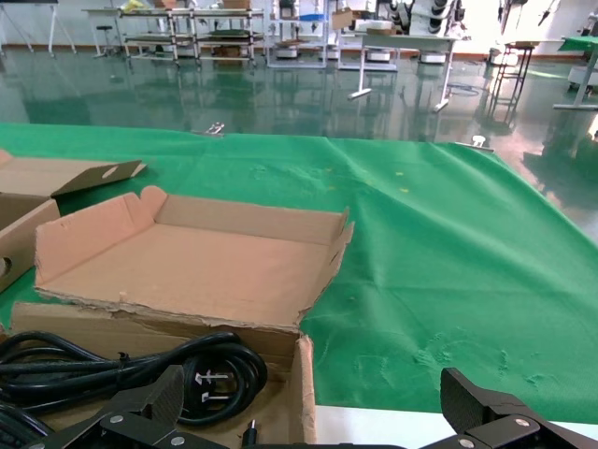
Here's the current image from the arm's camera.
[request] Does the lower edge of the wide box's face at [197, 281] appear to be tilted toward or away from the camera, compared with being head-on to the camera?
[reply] Toward
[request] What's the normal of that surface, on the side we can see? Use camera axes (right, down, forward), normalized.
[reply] (0.04, -0.93, -0.36)
